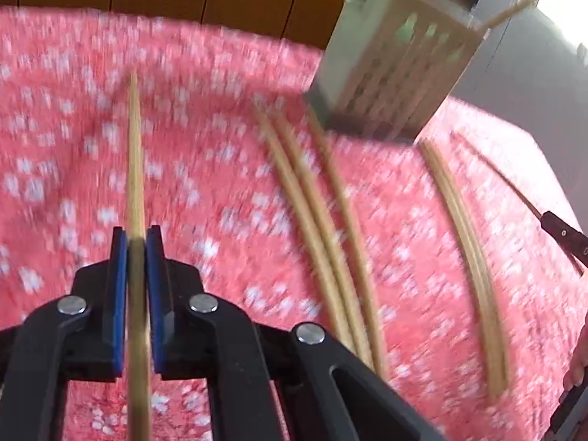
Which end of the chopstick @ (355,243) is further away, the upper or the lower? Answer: upper
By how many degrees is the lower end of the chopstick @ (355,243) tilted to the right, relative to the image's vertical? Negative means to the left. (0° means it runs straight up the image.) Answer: 15
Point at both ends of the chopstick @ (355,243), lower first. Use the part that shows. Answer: (382,381) and (306,108)
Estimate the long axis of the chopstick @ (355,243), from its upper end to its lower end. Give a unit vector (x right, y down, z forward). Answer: x=0.20, y=0.83, z=-0.52
